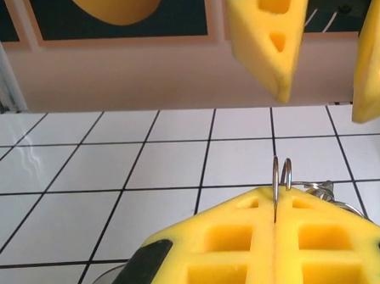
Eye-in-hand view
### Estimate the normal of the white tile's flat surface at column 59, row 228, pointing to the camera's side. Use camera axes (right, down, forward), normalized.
[-0.13, -0.80, -0.59]

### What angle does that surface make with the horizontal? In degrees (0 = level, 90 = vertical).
0°

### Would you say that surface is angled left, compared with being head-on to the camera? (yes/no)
Yes

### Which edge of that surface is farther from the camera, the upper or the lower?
Upper

